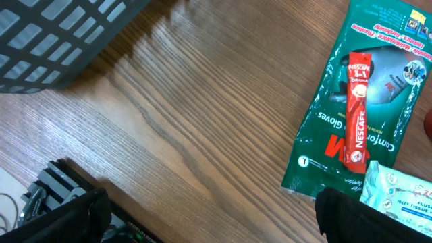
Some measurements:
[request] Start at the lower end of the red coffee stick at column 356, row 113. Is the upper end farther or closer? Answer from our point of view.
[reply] farther
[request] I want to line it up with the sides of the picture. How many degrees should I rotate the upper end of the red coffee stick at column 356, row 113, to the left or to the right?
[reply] turn it left by 3°
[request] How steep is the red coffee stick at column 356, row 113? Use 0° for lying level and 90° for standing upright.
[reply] 2°
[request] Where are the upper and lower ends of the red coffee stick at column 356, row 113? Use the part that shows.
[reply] column 359, row 51 and column 353, row 172
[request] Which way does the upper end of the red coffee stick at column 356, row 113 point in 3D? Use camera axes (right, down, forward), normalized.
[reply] [0.09, -0.99, 0.07]
